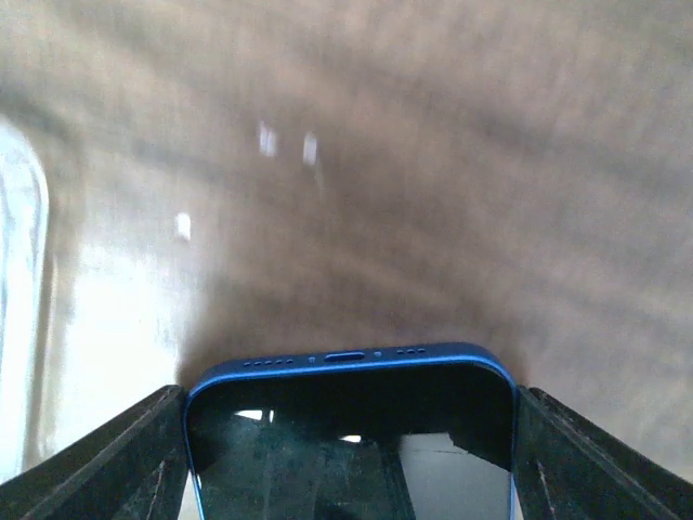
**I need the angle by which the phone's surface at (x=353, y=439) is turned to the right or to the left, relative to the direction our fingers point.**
1° to the right.

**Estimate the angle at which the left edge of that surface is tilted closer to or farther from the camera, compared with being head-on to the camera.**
1° closer to the camera.

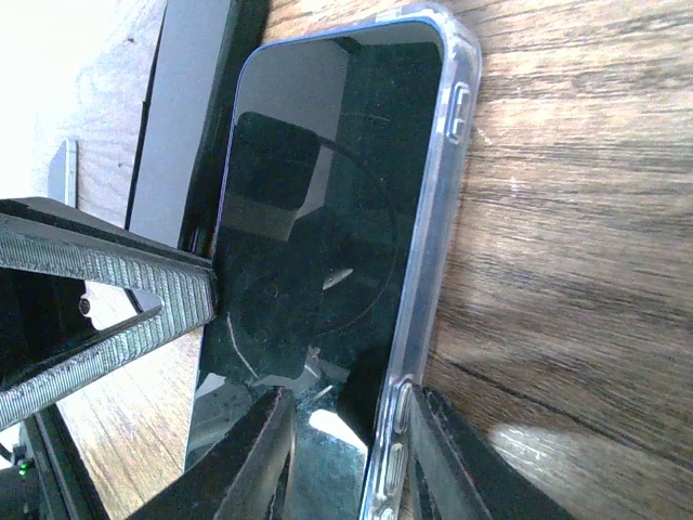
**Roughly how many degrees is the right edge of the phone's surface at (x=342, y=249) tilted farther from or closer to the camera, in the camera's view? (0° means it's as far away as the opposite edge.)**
40° closer to the camera.

